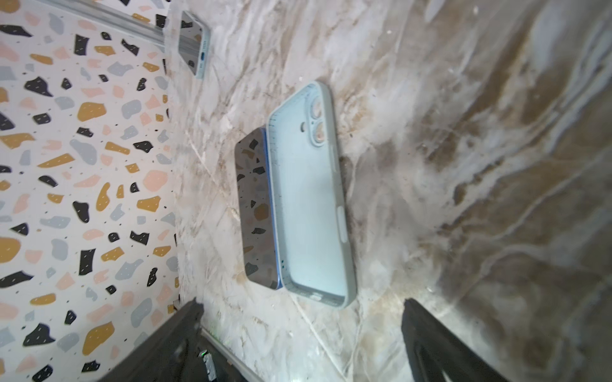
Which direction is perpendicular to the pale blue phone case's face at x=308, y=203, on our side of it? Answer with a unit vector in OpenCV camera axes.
[-0.74, 0.04, -0.67]
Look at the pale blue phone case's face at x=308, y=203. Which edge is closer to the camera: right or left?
Right.
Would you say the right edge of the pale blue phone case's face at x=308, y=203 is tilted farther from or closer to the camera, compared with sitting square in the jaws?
Closer.
